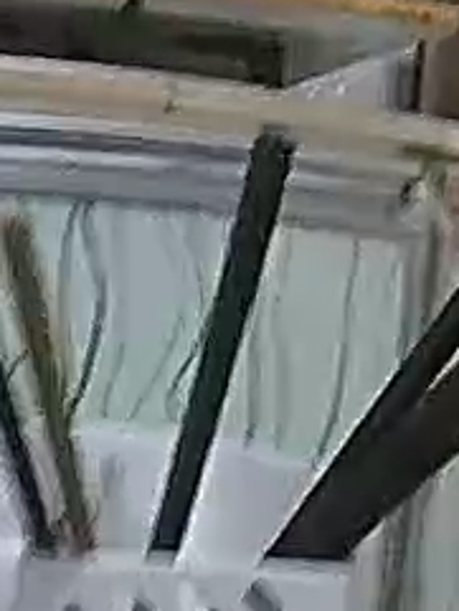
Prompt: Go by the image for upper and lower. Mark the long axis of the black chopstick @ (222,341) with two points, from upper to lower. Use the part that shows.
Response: (278,131) and (163,553)

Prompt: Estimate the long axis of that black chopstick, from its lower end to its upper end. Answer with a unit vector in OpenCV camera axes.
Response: x=0.24, y=-0.86, z=-0.45

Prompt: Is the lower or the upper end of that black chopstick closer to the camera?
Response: upper

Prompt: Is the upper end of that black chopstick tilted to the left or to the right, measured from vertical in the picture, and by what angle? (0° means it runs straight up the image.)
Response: 15 degrees right

